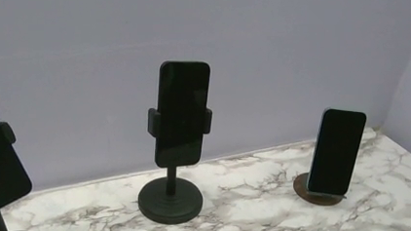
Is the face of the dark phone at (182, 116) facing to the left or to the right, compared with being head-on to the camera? right
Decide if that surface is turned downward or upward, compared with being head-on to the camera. down
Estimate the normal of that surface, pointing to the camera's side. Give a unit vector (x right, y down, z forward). x=0.40, y=0.32, z=-0.86
